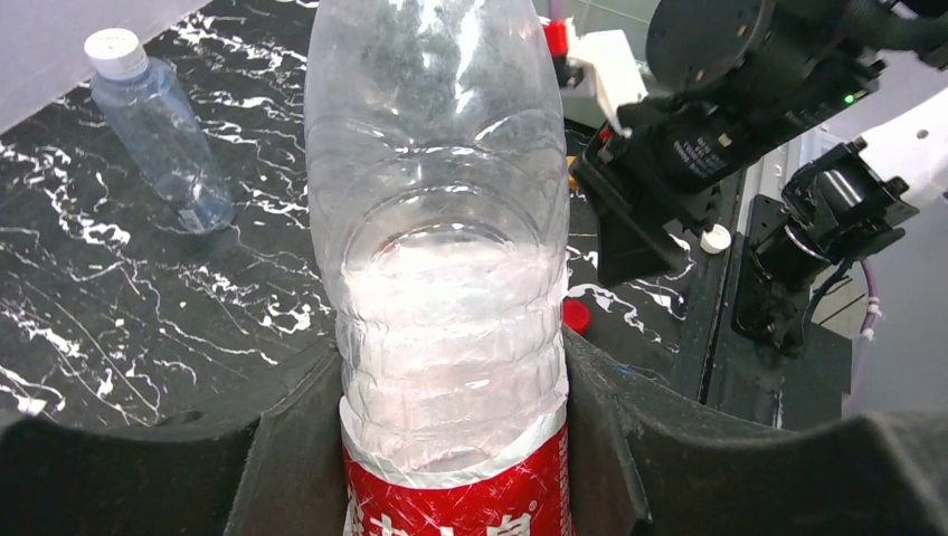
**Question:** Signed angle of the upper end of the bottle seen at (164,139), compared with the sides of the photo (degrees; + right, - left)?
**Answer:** -31

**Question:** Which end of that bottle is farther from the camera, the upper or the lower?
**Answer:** lower

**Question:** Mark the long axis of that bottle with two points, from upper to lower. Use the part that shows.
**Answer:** (99,31) and (217,229)

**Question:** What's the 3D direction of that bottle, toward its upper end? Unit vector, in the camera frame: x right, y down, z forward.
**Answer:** [0.06, -0.57, -0.82]

